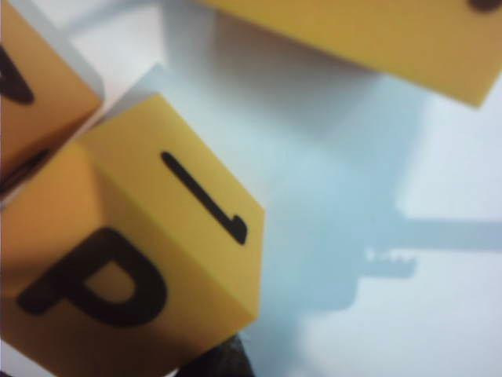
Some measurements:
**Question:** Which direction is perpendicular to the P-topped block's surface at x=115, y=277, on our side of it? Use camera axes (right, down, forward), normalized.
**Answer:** [-0.04, 0.36, -0.93]

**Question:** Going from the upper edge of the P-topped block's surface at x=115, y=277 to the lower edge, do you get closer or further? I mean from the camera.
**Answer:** further

